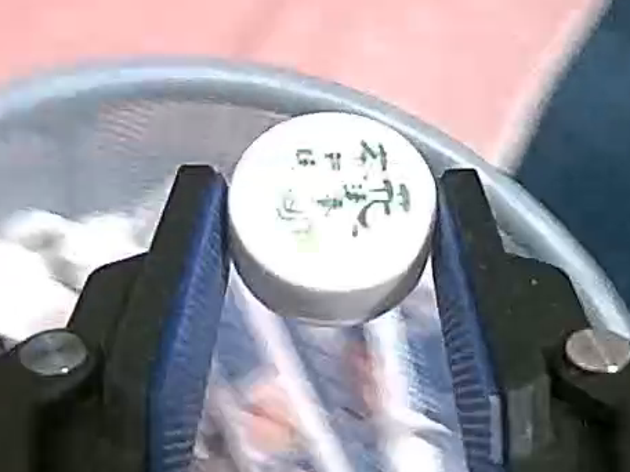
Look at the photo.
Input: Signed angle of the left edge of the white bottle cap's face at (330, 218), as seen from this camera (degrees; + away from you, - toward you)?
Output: -5
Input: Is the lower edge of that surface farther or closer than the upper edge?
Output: closer
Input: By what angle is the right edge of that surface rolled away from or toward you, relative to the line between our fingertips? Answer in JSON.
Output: {"direction": "away", "degrees": 4}
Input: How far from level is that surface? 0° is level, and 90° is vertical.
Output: 16 degrees
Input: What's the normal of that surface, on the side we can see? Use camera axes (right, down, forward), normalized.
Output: (0.06, -0.31, -0.95)
